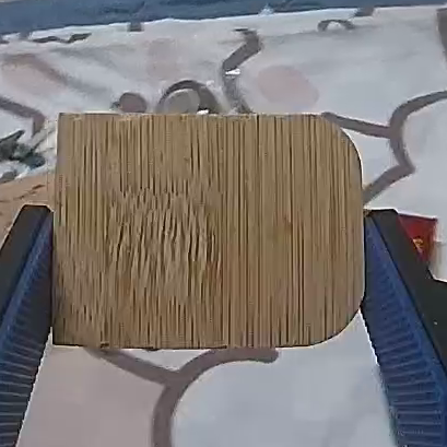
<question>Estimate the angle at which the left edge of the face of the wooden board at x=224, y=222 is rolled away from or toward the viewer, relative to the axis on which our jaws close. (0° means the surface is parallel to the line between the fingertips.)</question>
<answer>Away from the viewer by 1 deg.</answer>
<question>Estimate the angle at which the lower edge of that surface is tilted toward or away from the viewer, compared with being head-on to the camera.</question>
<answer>Toward the viewer by 4 deg.</answer>
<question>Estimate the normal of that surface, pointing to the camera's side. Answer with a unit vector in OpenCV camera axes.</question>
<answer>[0.01, -0.07, -1.00]</answer>
